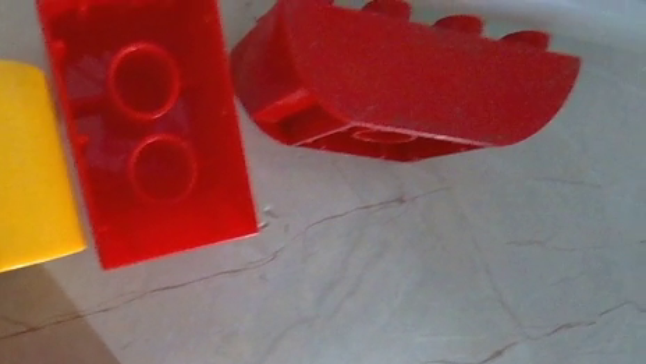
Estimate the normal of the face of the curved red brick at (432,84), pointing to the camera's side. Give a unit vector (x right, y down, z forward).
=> [0.44, -0.07, -0.90]
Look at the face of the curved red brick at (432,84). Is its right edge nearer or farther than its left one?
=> farther
